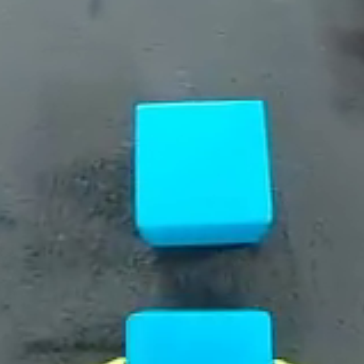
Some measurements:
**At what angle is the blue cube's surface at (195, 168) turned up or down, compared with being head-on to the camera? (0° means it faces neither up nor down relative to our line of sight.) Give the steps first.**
Normal (right, down, forward): (-0.03, -0.28, -0.96)
Result: up by 18 deg

